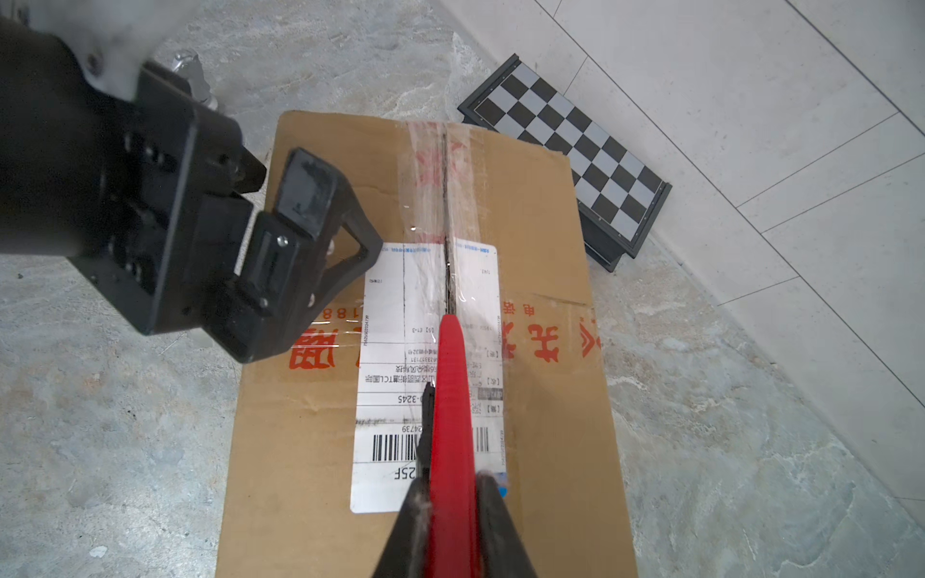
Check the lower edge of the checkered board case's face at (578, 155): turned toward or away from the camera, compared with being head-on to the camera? toward
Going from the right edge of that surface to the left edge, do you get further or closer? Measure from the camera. closer
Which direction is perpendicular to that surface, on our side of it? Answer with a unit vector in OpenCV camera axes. x=0.27, y=-0.36, z=-0.90
